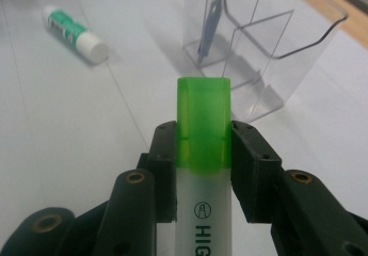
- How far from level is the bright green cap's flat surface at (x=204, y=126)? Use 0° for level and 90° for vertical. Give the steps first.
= Normal (right, down, forward): [0.11, -0.11, -0.99]
Up: [0.04, -0.50, -0.86]
Result: 25 degrees.
